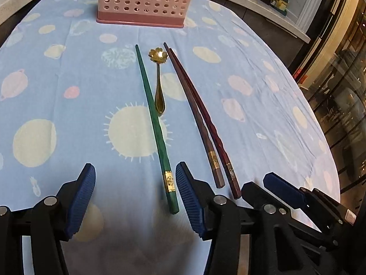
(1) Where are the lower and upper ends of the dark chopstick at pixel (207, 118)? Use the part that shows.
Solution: (238, 198) and (165, 42)
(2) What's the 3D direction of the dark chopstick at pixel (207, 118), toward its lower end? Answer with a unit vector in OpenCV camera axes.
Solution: x=0.33, y=0.87, z=-0.36
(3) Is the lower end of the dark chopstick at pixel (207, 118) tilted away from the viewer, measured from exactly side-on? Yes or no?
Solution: no
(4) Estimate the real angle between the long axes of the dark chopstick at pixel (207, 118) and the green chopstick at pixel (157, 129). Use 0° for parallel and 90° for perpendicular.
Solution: 5 degrees
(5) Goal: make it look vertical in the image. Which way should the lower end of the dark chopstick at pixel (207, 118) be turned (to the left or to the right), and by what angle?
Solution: turn it 25 degrees left
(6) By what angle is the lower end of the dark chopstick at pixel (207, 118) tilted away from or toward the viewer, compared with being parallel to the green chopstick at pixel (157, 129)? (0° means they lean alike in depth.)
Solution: 3 degrees away
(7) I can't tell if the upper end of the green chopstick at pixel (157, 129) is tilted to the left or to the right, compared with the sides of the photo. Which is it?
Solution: left
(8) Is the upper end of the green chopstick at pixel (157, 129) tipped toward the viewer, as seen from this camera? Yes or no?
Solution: no
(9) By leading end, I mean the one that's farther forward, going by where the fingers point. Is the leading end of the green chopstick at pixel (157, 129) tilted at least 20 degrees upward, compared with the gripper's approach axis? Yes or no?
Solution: yes
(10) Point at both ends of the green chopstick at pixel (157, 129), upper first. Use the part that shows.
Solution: (135, 44) and (175, 213)
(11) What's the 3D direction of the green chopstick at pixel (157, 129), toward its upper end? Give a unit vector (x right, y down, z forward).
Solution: x=-0.26, y=-0.87, z=0.41
